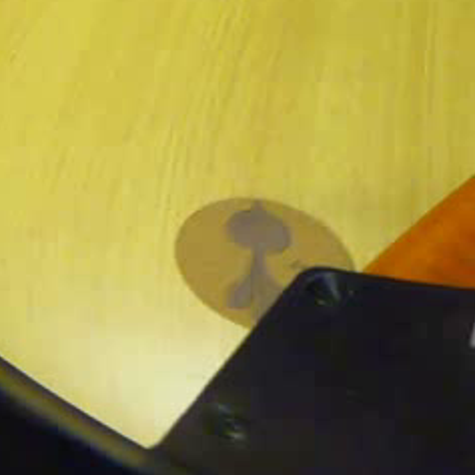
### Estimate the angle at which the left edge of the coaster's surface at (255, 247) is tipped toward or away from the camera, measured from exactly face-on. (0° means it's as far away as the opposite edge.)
6 degrees away.

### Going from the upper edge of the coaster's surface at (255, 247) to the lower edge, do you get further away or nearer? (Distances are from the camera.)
Nearer.

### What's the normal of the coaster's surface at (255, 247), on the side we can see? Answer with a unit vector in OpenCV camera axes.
[-0.12, -0.28, -0.95]

